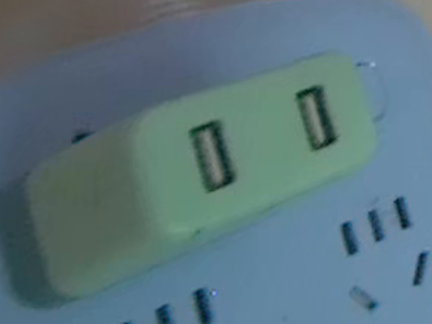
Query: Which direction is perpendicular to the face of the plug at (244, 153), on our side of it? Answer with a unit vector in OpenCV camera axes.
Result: x=0.40, y=-0.21, z=-0.89
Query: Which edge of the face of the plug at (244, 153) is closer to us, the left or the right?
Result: left
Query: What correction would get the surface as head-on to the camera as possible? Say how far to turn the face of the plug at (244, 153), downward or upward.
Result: turn it 14° down
